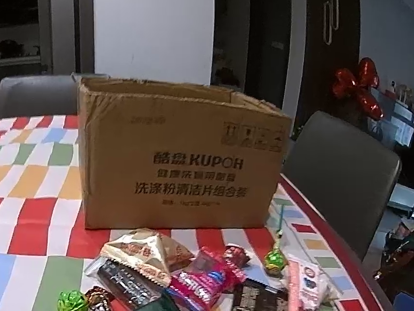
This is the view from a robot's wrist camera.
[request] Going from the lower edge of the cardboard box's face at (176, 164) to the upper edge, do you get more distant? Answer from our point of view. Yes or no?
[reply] no
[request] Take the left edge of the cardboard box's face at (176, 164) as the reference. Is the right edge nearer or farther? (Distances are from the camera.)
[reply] farther
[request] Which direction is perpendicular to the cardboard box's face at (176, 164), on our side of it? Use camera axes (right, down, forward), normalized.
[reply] (0.37, 0.38, -0.85)
